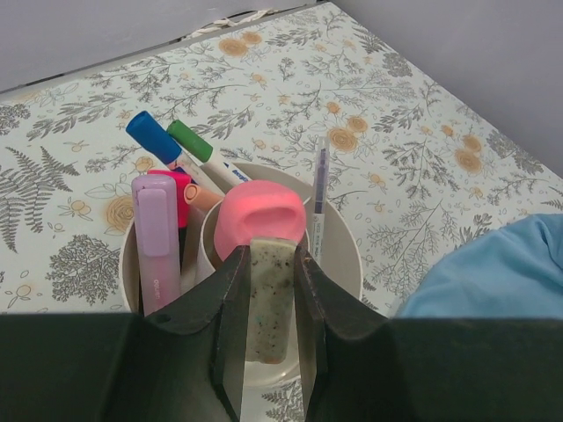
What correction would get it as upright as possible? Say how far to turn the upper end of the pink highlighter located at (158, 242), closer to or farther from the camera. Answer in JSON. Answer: {"turn": "closer", "degrees": 33}
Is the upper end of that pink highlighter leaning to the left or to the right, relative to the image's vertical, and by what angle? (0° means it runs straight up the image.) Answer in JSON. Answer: {"direction": "left", "degrees": 6}
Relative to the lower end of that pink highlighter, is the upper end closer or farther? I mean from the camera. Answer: closer
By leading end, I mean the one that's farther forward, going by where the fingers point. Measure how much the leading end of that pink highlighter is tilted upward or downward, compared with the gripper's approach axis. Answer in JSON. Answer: {"direction": "up", "degrees": 66}
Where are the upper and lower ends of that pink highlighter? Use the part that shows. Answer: (151, 174) and (165, 312)
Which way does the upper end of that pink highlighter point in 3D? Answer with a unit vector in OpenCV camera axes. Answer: [0.07, -0.90, -0.43]
